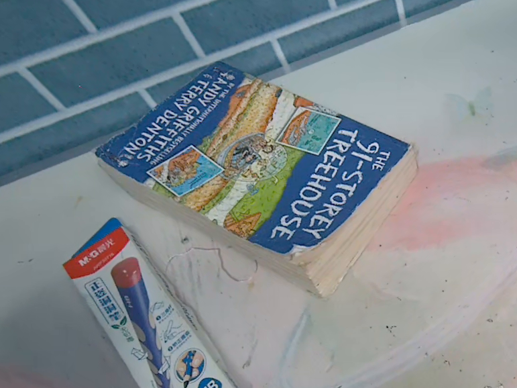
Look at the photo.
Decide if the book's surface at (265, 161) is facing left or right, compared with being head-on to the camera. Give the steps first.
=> Normal (right, down, forward): x=-0.37, y=-0.68, z=-0.63
Result: left
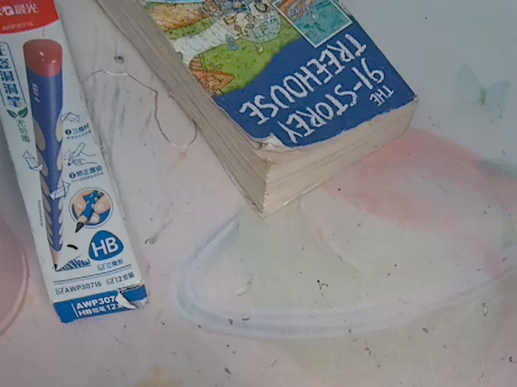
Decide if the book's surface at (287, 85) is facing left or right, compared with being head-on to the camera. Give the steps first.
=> Normal (right, down, forward): x=0.14, y=-0.69, z=-0.71
Result: right
